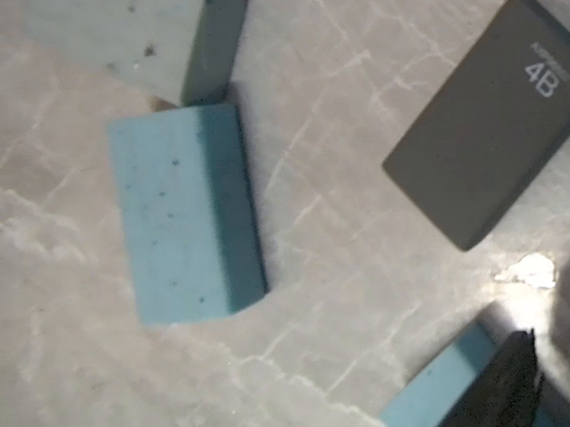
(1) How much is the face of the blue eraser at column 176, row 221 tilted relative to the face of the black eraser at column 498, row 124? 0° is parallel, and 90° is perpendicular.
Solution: 2°.
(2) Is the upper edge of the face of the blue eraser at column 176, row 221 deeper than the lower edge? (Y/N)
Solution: N
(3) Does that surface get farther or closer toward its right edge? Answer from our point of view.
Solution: Closer.
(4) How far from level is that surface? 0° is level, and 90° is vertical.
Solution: 1°.
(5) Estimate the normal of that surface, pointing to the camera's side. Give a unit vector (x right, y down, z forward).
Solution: (-0.70, 0.23, -0.67)
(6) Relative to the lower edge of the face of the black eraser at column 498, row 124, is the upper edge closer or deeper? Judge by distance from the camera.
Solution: Closer.
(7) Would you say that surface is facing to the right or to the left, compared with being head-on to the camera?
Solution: Left.
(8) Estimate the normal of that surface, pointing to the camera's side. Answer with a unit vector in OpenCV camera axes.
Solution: (-0.72, 0.24, -0.65)
